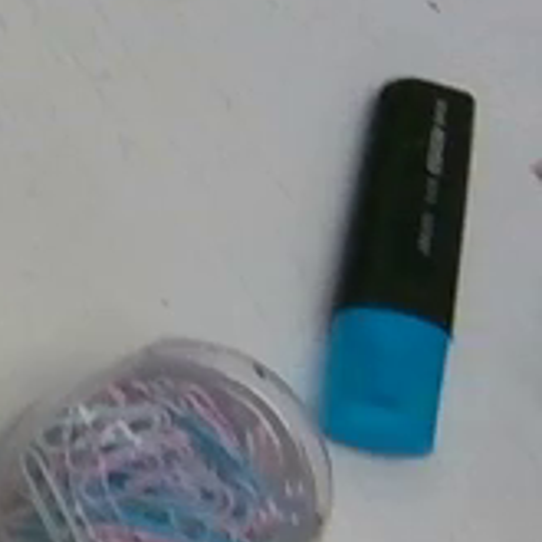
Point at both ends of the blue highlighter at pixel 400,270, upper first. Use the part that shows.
434,80 and 369,452
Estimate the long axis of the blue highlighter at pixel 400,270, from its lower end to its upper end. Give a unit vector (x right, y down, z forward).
x=0.13, y=-0.84, z=0.52
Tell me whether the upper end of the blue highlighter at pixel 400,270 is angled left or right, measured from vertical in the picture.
right
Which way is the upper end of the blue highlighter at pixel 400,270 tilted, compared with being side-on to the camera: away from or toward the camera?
away
